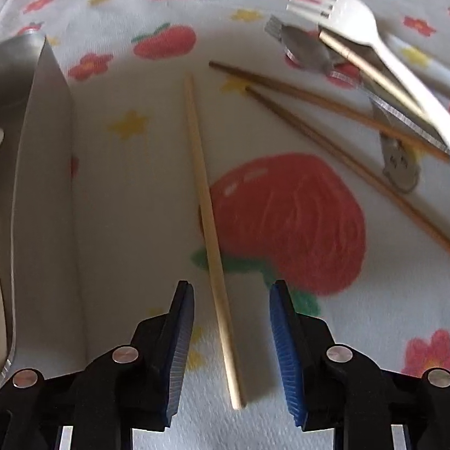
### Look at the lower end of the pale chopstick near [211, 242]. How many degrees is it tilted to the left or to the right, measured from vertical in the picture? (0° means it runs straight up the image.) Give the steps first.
Ends: lower [240, 409]; upper [186, 73]
Result: Right by 9 degrees

